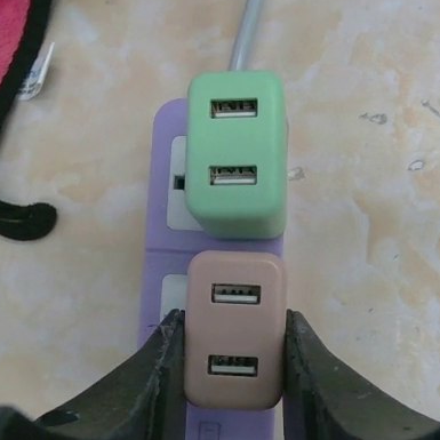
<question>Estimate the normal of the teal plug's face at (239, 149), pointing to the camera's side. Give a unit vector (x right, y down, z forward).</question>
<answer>(-0.04, -0.09, -1.00)</answer>
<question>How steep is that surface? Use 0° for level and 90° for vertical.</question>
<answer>12°</answer>
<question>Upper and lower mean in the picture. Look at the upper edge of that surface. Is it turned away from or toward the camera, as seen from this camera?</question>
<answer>away</answer>
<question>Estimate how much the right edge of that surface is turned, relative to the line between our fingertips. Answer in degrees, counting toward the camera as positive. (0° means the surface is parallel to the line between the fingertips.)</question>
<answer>0</answer>
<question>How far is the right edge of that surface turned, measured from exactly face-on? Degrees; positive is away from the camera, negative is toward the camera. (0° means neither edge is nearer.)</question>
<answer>0</answer>
